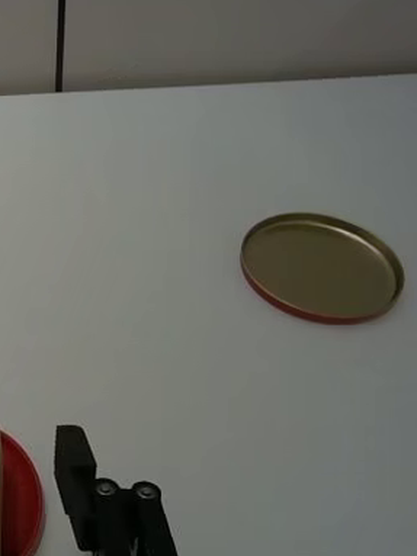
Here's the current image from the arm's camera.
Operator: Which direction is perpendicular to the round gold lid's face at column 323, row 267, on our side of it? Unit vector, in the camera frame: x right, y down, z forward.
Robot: (0.22, -0.62, -0.75)
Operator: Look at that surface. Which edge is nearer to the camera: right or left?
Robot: Left
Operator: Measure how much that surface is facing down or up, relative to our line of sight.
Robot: Up by 42 deg
